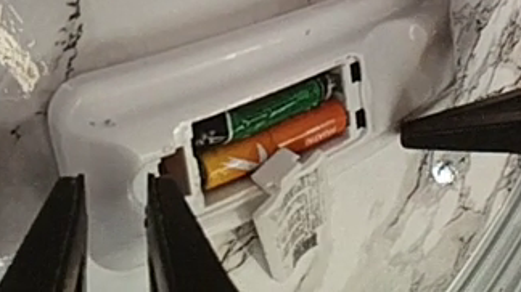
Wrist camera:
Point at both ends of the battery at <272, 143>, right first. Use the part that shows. <346, 111> and <197, 172>
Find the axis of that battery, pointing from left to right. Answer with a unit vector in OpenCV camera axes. [0.83, -0.32, 0.46]
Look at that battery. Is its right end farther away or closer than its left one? farther away
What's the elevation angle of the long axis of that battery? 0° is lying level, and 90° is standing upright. 2°
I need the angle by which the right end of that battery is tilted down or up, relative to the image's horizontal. up by 22°
